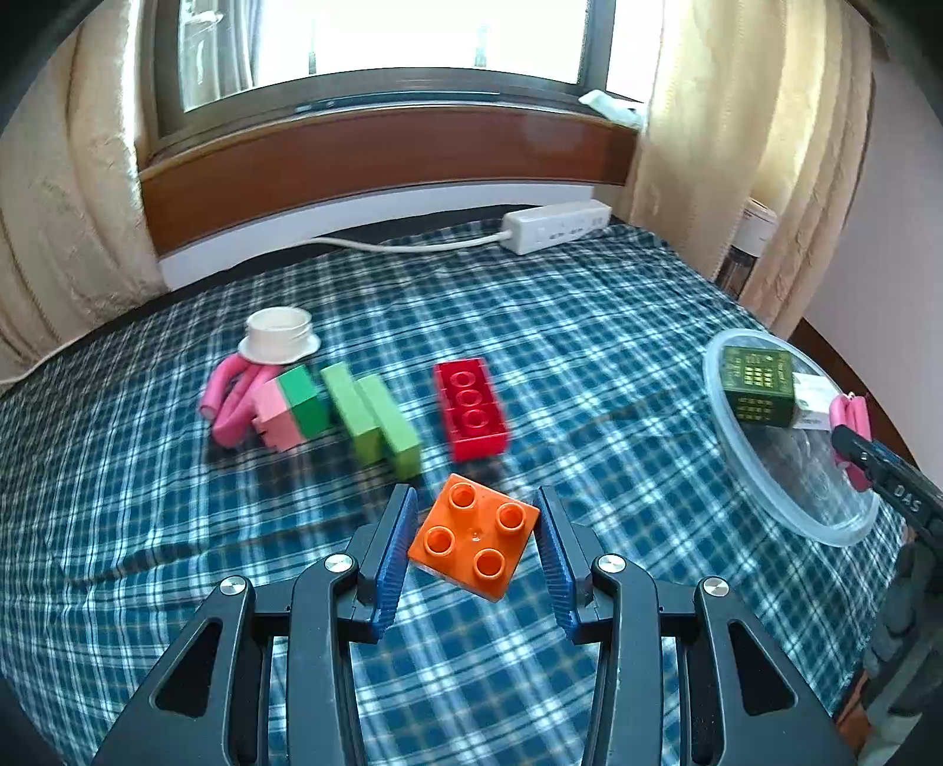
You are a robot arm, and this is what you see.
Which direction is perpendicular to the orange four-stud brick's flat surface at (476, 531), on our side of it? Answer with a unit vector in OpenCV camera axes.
[-0.01, -0.63, -0.78]
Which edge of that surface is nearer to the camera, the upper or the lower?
lower
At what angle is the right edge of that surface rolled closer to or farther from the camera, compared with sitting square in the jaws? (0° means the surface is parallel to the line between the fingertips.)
1° closer
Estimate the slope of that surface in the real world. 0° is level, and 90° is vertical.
6°
